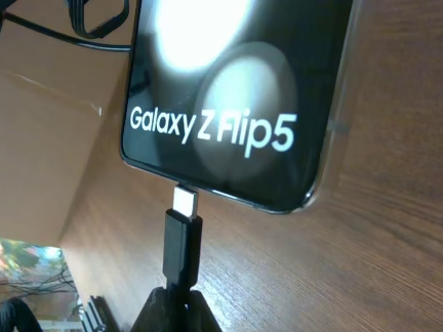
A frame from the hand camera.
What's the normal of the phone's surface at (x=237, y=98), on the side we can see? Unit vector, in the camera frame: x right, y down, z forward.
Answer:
[-0.66, -0.09, -0.74]
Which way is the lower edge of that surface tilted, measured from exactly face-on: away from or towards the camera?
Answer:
towards
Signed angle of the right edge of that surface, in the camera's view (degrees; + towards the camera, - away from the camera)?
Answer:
40
